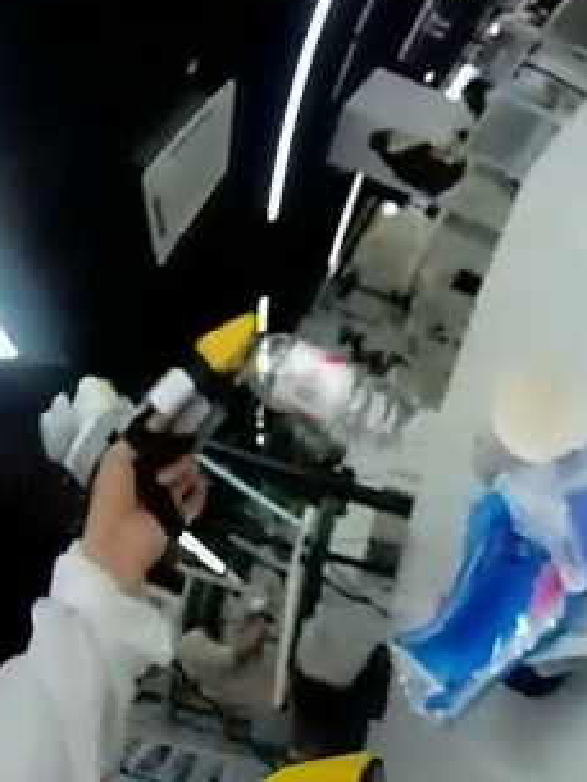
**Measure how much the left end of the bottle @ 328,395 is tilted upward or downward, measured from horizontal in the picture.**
Up by 26 degrees.

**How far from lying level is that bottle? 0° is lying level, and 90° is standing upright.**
84 degrees.

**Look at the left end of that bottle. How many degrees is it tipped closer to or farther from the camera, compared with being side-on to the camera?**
0 degrees.

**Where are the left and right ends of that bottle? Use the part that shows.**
252,357 and 405,433

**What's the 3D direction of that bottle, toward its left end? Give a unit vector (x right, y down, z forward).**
x=-0.90, y=-0.44, z=0.07

